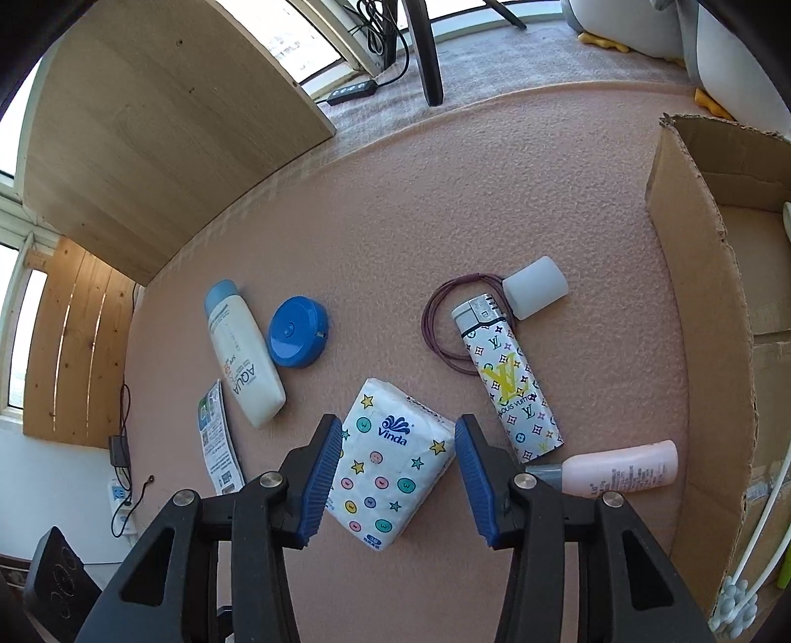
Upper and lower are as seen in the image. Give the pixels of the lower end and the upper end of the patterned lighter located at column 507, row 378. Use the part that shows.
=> column 542, row 456 and column 467, row 301
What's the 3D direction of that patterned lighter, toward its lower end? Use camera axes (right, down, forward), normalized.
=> [0.35, 0.83, -0.42]
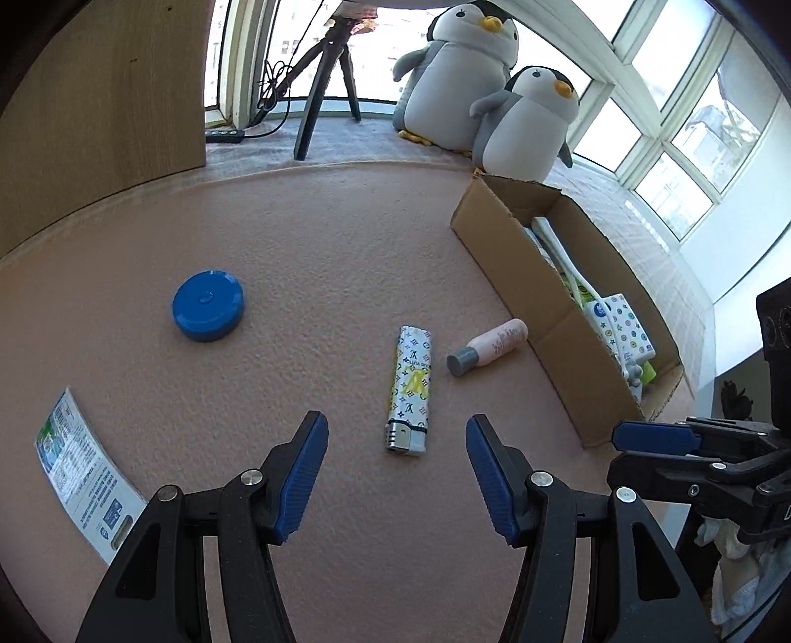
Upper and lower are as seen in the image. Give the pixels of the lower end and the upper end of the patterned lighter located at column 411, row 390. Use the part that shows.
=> column 404, row 454 and column 417, row 326
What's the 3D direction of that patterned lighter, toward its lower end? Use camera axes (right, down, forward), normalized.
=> [-0.11, 0.80, -0.59]
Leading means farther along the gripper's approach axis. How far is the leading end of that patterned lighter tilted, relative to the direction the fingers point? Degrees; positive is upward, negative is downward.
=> 41
